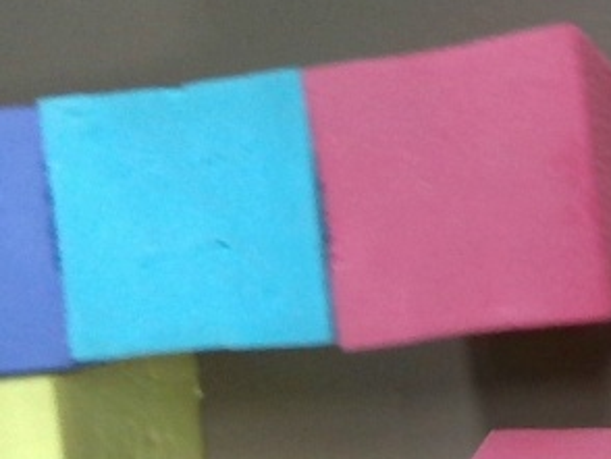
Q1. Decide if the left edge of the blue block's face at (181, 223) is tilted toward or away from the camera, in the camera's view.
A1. Away

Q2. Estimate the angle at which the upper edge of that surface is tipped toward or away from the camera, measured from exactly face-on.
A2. 1° away

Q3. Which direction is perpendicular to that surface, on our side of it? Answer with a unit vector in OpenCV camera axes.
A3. (-0.48, 0.00, -0.88)

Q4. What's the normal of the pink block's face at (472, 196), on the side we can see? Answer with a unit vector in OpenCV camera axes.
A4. (-0.49, -0.01, -0.87)

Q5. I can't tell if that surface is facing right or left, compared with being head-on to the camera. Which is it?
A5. Left

